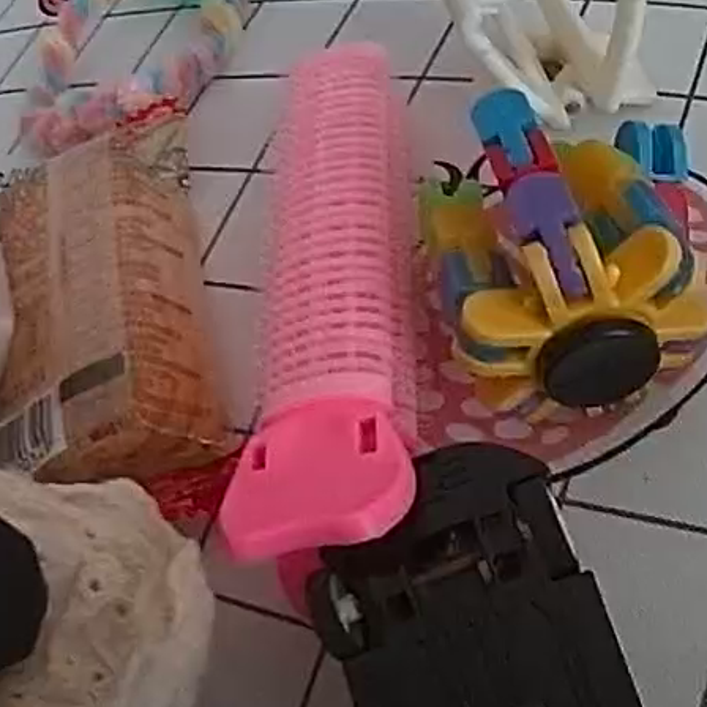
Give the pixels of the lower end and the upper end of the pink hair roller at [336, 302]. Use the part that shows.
[328, 565] and [355, 42]

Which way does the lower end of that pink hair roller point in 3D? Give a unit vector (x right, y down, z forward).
[-0.02, 0.82, -0.57]

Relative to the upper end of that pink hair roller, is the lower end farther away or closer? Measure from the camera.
closer

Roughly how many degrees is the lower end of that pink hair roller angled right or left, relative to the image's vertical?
3° left

